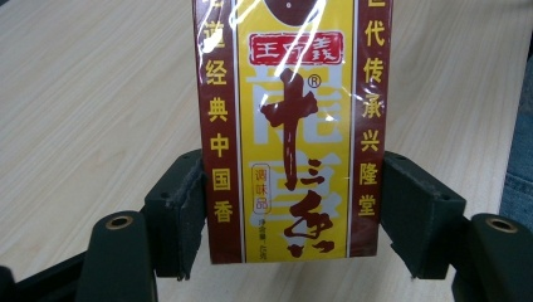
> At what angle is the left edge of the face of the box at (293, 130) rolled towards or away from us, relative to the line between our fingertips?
Towards by 3°
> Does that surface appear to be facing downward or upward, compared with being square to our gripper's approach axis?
Up
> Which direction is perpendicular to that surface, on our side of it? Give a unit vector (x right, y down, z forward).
[0.05, 0.15, -0.99]
